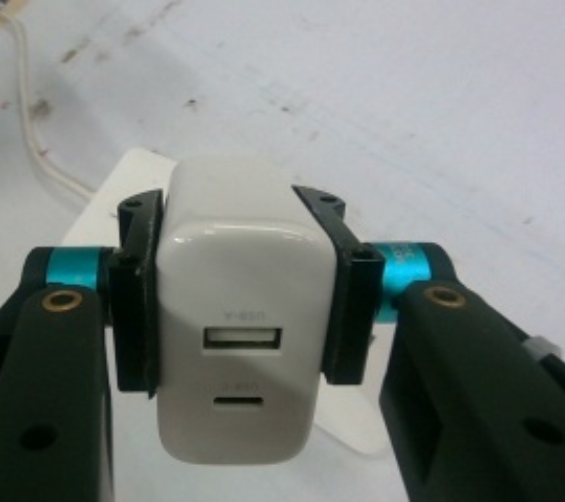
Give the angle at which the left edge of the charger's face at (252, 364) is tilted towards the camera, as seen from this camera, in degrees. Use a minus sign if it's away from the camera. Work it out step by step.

Normal (right, down, forward): [0.17, 0.37, -0.91]
Result: 7

